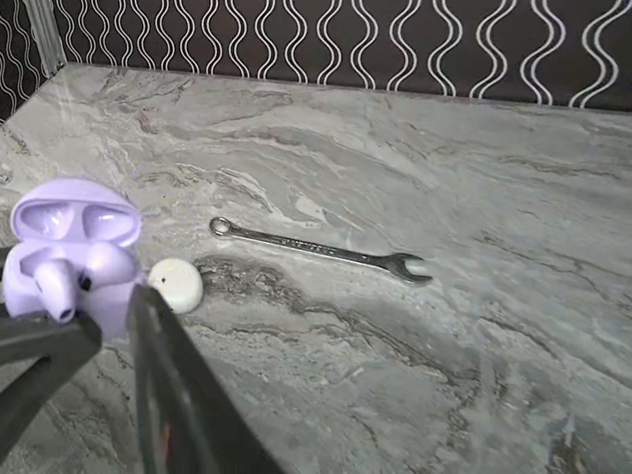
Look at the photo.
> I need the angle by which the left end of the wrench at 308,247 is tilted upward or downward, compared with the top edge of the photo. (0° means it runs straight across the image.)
12 deg up
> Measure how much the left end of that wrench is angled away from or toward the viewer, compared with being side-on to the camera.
6 deg away
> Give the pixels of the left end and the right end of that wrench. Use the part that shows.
209,226 and 431,273
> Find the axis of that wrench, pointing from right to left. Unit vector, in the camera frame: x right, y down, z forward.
[-0.99, -0.11, 0.08]
